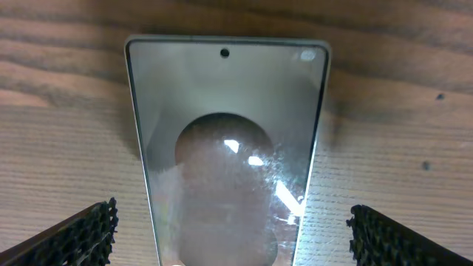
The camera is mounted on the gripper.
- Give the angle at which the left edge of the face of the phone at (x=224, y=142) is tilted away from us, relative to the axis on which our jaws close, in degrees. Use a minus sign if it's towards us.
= 2
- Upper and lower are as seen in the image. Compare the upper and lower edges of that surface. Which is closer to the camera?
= The upper edge.
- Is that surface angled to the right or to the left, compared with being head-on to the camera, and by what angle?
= 5° to the left.
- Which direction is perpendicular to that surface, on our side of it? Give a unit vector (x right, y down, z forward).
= (-0.04, 0.41, -0.91)
